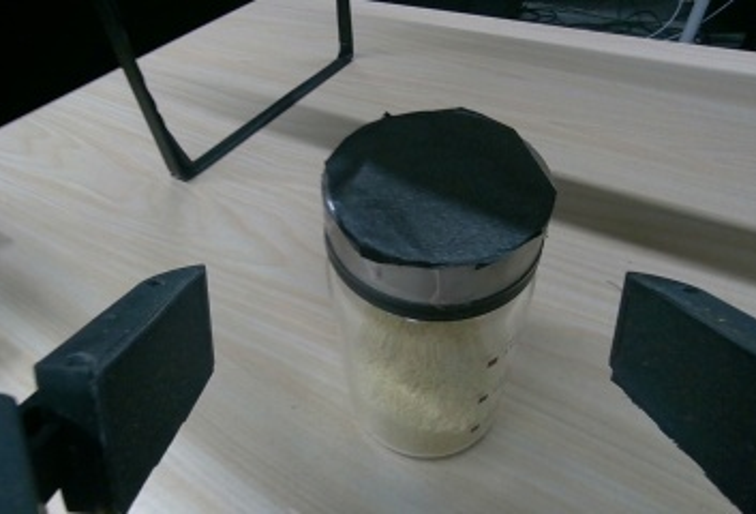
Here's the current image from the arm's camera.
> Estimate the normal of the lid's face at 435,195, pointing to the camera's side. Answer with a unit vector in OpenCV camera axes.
[-0.01, -0.64, -0.77]
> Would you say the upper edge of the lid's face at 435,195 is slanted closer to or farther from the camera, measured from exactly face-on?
Farther from the camera
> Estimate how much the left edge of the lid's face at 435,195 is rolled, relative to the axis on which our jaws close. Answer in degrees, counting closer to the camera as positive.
-2
